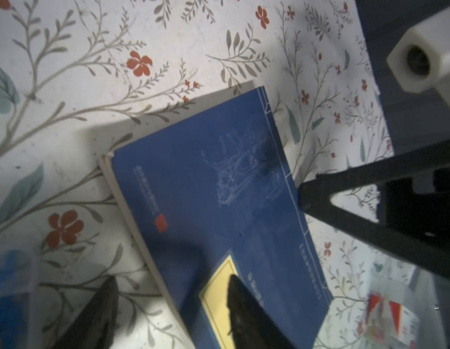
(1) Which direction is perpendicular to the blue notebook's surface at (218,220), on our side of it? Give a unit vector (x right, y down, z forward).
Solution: x=0.73, y=-0.09, z=-0.68
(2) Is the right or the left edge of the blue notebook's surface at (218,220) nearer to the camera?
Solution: The left edge
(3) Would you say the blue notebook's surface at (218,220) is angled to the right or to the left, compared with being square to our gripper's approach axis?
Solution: To the right
